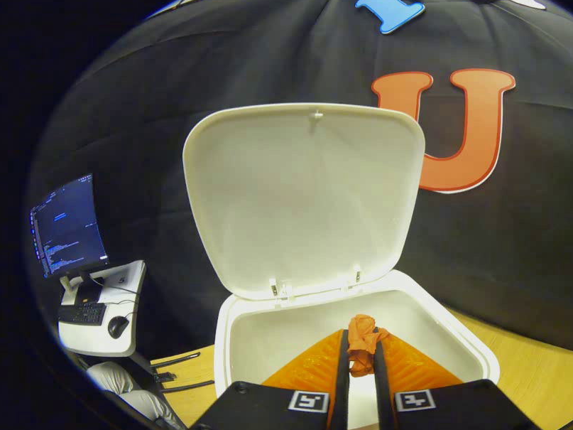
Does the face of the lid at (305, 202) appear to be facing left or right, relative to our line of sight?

Right.

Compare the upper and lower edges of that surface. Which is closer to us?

Upper.

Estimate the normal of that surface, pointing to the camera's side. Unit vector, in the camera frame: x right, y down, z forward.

x=0.13, y=0.46, z=-0.88

